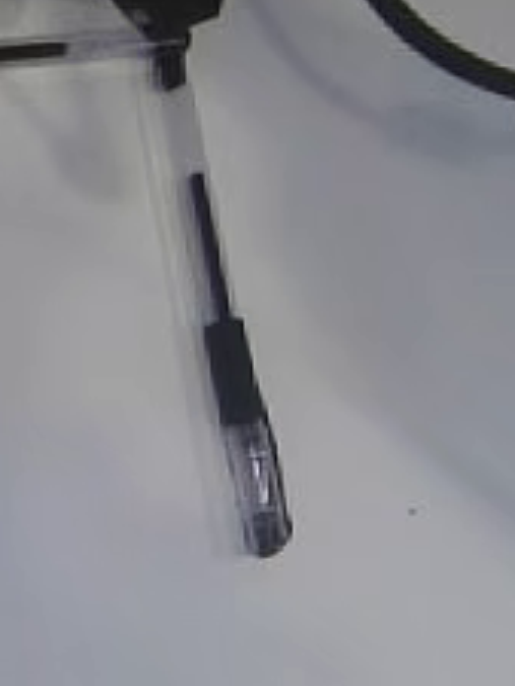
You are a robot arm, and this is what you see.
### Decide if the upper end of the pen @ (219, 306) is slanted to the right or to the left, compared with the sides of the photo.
to the left

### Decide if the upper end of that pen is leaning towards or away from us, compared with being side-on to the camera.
away from us

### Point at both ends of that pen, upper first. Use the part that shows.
(165, 49) and (271, 556)

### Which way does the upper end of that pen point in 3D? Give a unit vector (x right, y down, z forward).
x=-0.22, y=-0.94, z=0.27

